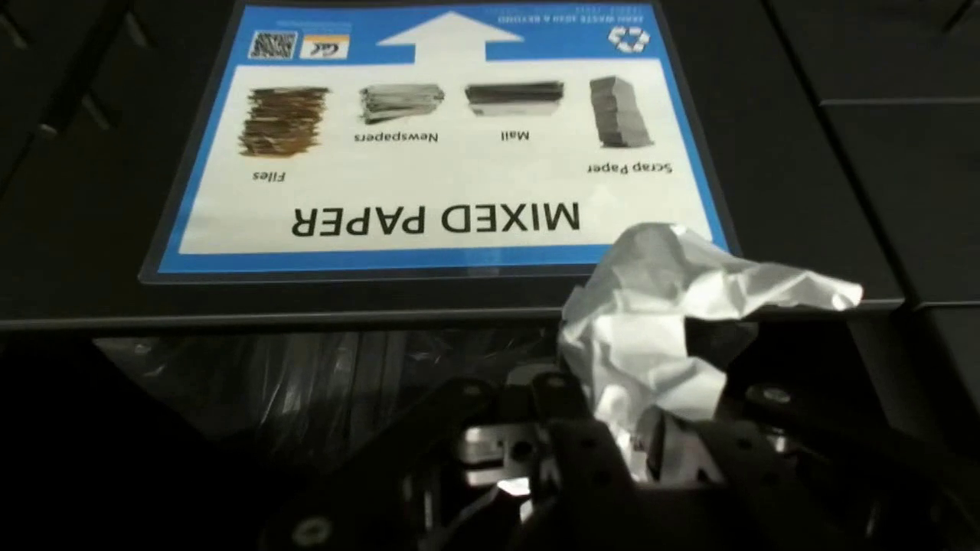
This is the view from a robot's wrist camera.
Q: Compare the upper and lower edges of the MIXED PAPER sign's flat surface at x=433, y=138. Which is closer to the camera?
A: lower
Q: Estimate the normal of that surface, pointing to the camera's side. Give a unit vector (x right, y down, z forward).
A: (0.01, -0.54, -0.84)
